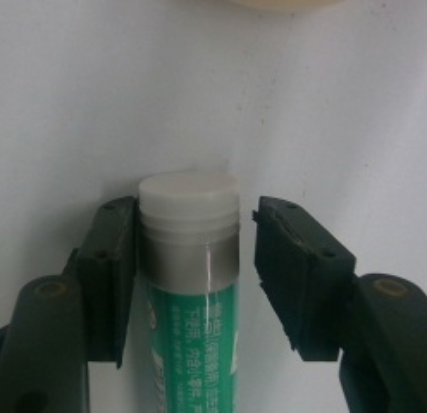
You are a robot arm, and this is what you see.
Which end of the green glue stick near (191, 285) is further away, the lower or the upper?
Lower.
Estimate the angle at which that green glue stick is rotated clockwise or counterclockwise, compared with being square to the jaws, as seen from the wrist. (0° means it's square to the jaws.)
4° counterclockwise.
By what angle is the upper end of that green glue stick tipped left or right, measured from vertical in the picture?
3° left.
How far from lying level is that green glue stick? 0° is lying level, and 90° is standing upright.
5°.
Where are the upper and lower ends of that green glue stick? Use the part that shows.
(185, 172) and (197, 412)
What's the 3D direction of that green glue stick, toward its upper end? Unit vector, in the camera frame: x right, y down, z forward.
x=-0.03, y=-0.97, z=-0.23
